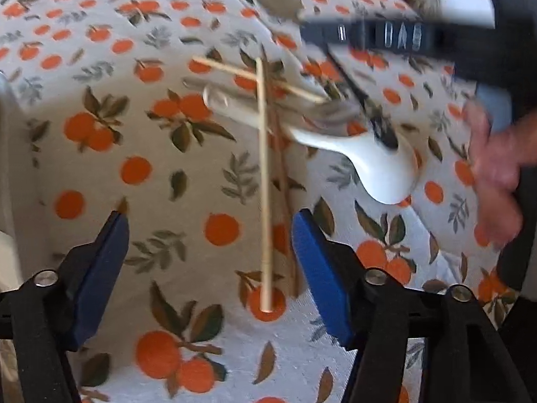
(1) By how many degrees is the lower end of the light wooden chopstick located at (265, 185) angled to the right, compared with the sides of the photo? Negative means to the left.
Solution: 2
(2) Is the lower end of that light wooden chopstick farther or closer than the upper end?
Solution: closer
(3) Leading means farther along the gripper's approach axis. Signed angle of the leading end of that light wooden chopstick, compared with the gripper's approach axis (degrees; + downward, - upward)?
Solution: -38
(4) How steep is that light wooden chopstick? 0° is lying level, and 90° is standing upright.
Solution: 1°
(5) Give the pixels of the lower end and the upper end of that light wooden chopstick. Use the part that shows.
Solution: (266, 312) and (259, 58)
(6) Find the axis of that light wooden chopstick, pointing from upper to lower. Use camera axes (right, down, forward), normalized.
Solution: x=0.03, y=0.90, z=-0.43
